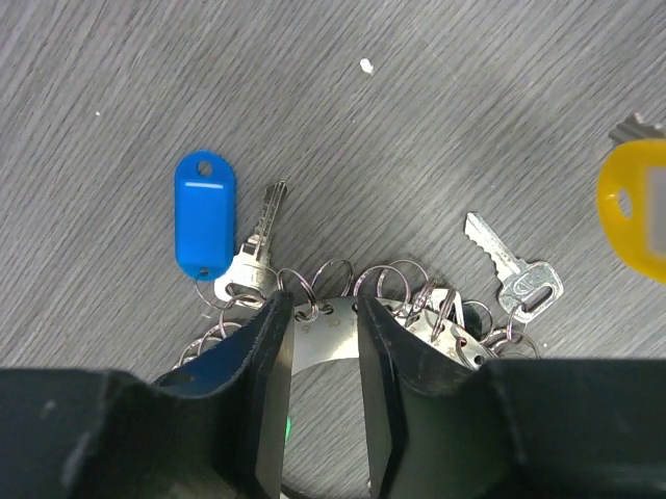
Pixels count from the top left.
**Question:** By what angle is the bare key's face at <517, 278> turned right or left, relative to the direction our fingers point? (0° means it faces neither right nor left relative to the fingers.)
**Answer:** 0 degrees

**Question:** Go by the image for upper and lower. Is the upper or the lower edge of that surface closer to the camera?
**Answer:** Upper

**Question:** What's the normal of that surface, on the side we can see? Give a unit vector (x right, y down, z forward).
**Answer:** (0.02, 0.29, -0.96)

